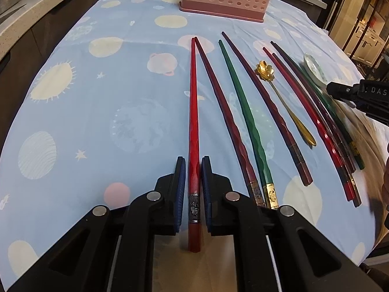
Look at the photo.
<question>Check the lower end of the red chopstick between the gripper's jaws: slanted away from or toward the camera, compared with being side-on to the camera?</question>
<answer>toward the camera</answer>
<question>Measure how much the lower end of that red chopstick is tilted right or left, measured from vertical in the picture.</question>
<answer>0 degrees</answer>
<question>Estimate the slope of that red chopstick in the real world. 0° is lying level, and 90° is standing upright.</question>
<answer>3 degrees</answer>
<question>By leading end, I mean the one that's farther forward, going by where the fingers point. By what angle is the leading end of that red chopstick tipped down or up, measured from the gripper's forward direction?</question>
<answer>up by 35 degrees</answer>
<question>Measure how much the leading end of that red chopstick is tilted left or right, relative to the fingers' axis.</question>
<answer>0 degrees</answer>
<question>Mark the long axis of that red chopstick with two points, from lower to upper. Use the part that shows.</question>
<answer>(x=194, y=252) and (x=193, y=38)</answer>
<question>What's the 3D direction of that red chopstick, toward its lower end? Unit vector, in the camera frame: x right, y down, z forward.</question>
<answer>[0.01, 0.87, -0.50]</answer>
